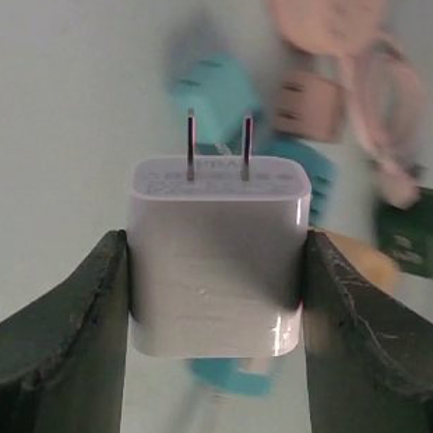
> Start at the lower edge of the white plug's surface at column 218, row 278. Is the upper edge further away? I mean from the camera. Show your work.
Normal (right, down, forward): (0.07, 0.41, -0.91)
Result: No
